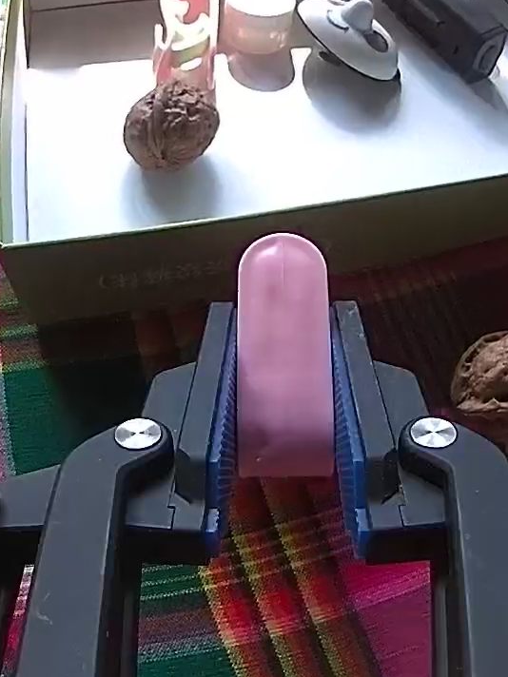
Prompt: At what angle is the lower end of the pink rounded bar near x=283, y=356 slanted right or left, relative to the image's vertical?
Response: 2 degrees left

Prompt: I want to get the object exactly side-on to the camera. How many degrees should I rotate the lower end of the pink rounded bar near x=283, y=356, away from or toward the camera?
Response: turn it 17 degrees away from the camera

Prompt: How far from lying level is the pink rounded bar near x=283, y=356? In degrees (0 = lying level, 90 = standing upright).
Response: 7 degrees

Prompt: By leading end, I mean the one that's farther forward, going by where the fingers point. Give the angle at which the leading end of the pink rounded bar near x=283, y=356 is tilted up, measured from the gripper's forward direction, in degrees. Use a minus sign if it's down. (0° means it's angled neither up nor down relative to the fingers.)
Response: 41

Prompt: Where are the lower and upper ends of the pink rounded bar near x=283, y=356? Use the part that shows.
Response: x=279, y=477 and x=287, y=234

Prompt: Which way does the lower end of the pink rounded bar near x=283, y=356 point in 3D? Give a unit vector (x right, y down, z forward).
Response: x=-0.05, y=0.95, z=-0.30

